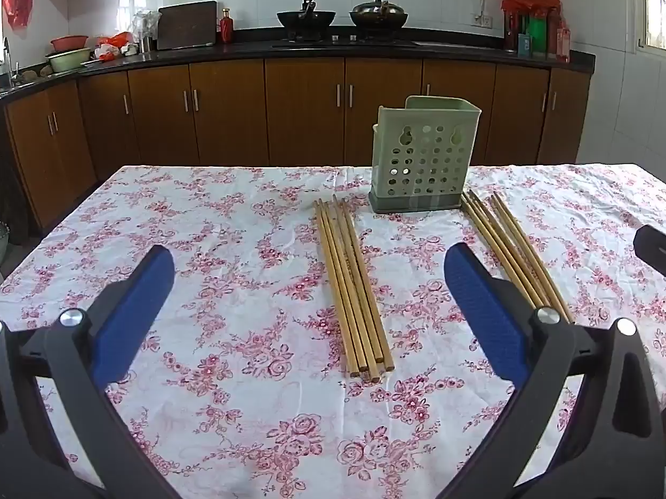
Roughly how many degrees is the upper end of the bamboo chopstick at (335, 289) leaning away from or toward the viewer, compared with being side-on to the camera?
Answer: 48° away
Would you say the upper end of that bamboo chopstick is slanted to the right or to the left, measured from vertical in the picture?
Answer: Left
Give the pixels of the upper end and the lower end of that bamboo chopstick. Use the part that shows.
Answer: (316, 201) and (355, 375)
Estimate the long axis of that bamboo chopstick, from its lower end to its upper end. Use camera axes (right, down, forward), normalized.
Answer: x=-0.15, y=-0.62, z=0.77
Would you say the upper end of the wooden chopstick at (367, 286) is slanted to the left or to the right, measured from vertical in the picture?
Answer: Left
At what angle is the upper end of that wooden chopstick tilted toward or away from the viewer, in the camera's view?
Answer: 47° away
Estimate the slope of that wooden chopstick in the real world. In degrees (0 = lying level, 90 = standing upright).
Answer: 1°
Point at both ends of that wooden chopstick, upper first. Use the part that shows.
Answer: (343, 201) and (390, 371)
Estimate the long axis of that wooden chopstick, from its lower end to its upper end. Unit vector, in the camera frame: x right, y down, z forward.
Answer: x=-0.12, y=-0.62, z=0.77
